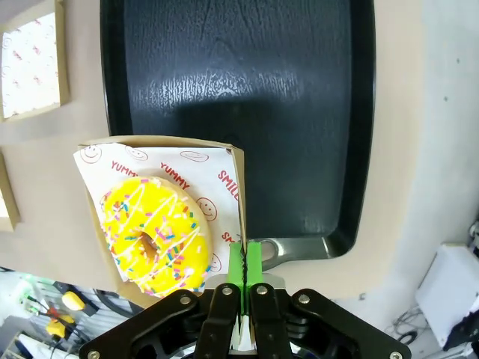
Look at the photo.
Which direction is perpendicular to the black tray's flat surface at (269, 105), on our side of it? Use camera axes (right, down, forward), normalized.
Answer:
(-0.04, 0.37, -0.93)
